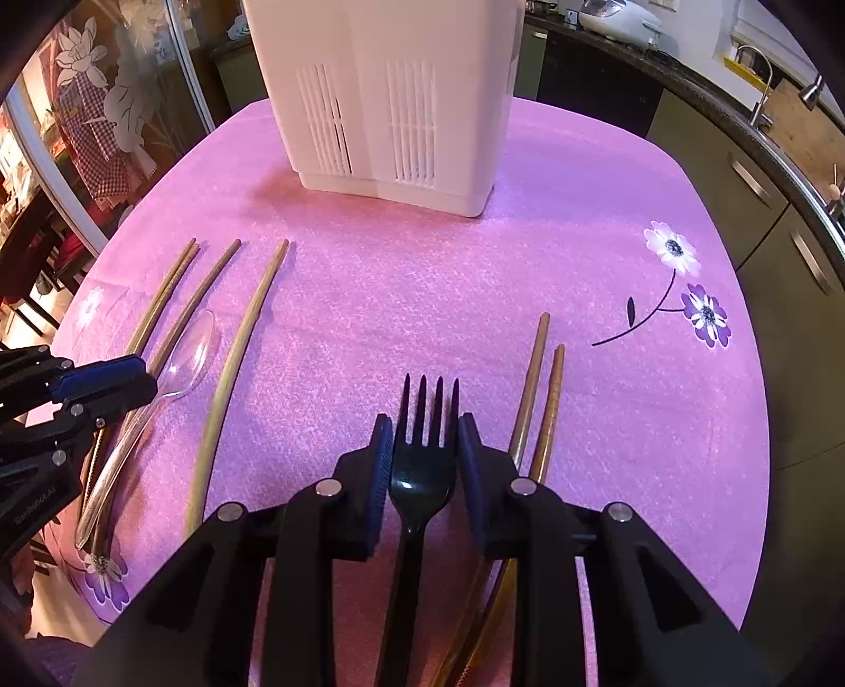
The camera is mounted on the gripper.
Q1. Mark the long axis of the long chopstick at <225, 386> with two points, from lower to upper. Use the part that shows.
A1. <191, 539> and <287, 239>

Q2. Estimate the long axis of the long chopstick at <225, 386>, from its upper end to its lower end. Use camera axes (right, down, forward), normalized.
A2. x=-0.14, y=0.88, z=-0.45

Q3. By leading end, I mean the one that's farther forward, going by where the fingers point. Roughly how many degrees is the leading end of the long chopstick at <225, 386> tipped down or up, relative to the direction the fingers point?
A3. 49° up

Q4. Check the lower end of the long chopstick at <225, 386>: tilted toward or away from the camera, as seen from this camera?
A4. toward the camera

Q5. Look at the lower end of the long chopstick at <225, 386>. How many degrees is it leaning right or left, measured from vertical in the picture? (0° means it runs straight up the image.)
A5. 18° left

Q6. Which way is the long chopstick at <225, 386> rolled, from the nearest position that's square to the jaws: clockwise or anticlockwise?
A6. clockwise

